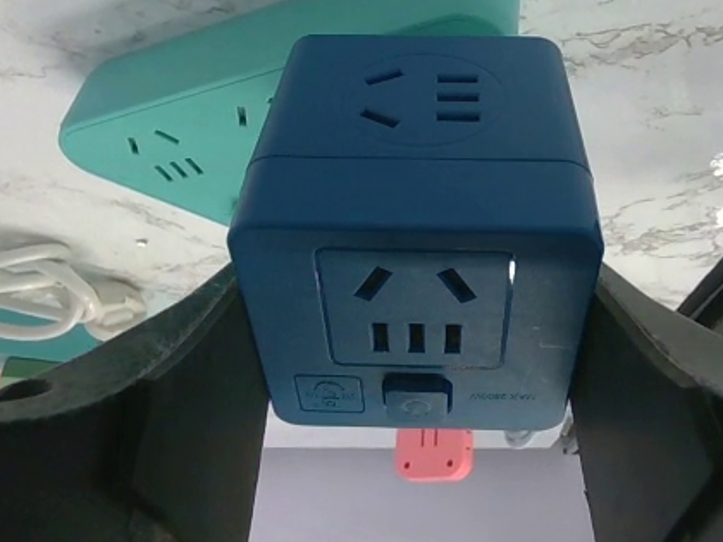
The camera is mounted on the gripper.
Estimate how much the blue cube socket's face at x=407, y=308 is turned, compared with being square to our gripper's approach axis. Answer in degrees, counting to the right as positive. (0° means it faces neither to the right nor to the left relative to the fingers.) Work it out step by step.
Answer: Normal (right, down, forward): (-0.10, 0.71, -0.70)
Fingers: (0.05, -0.86, 0.52)
Result: -2
